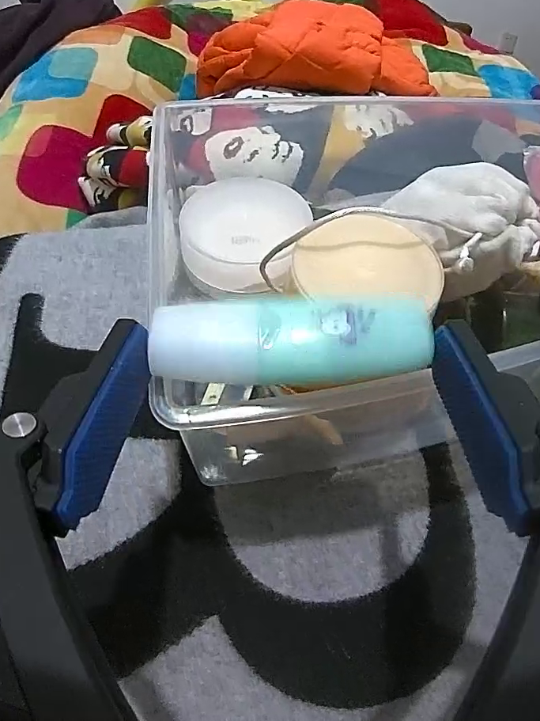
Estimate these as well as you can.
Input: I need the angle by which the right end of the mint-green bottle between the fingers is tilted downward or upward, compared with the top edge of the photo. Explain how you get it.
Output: Ends: right [433, 337]; left [148, 343]
Result: Up by 1 degree
